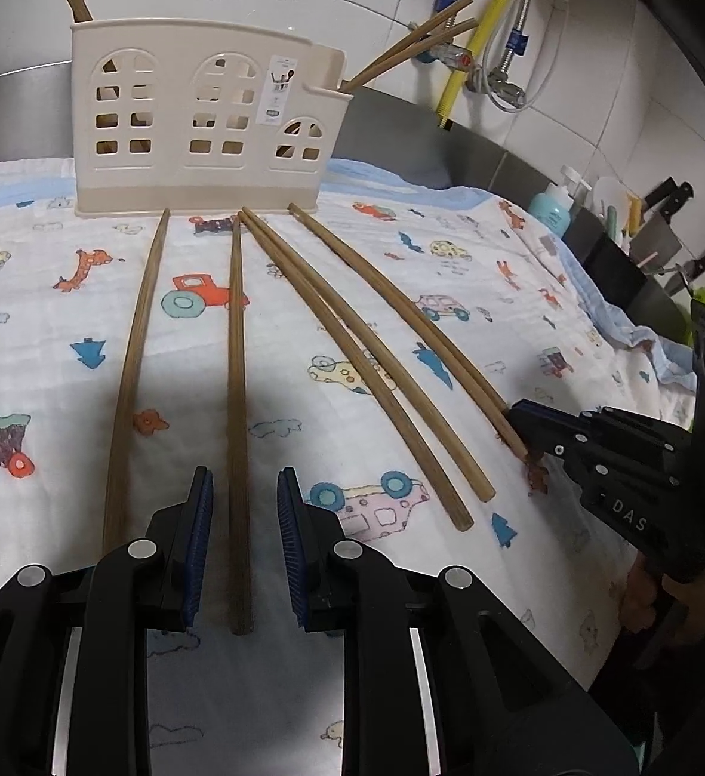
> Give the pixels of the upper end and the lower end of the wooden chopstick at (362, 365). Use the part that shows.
(240, 212) and (467, 529)
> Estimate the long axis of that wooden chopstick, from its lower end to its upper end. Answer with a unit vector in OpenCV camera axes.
x=-0.53, y=-0.77, z=0.35
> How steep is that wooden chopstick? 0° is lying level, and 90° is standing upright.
0°
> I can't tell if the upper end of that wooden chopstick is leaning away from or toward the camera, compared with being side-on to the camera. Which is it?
Away
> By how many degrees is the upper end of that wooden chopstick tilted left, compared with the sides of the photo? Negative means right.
36
